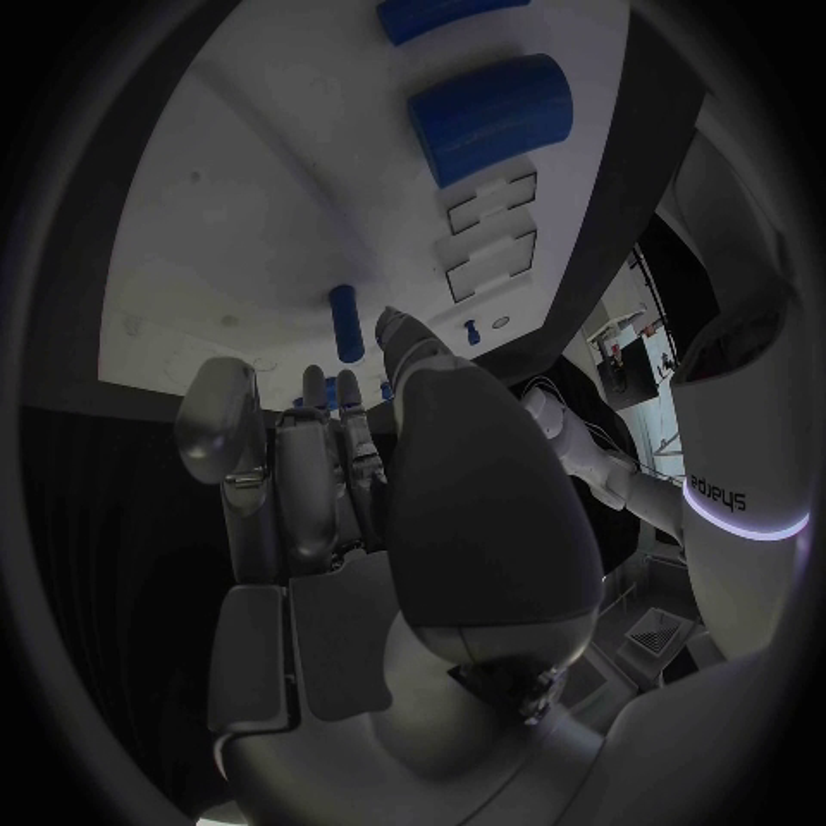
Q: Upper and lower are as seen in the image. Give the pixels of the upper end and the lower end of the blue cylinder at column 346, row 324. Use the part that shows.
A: column 340, row 286 and column 353, row 362
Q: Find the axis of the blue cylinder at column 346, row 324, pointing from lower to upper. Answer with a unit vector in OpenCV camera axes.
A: x=-0.27, y=-0.95, z=0.15
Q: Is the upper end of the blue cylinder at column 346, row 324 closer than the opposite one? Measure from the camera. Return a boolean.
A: false
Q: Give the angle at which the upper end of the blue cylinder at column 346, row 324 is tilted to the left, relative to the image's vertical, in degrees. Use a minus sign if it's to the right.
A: 9
